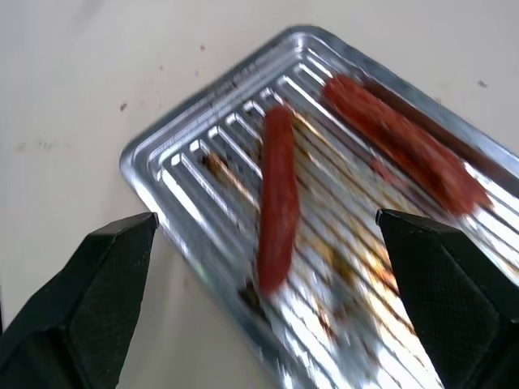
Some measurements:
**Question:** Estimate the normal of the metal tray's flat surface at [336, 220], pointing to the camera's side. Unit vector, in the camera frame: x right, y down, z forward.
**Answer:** (-0.06, -0.40, -0.91)

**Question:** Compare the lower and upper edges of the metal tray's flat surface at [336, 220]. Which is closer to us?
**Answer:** The lower edge

